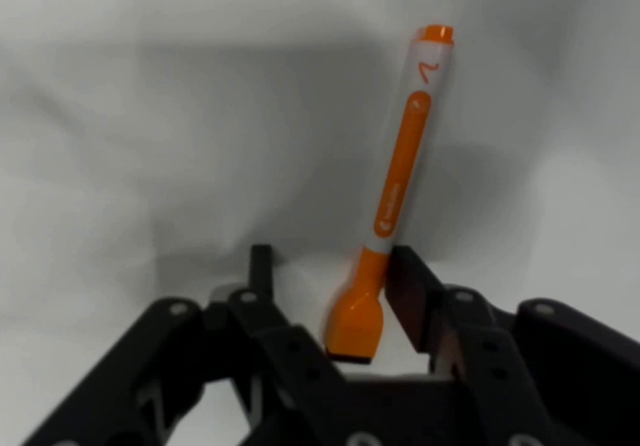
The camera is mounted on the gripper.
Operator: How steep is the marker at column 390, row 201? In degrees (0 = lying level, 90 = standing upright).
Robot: 5 degrees.
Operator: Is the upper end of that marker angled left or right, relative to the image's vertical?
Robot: Right.
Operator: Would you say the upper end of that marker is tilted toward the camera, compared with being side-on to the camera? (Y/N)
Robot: Y
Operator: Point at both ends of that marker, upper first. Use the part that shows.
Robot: column 440, row 25 and column 344, row 362
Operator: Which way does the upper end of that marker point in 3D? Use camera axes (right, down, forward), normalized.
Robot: x=0.23, y=-0.95, z=-0.22
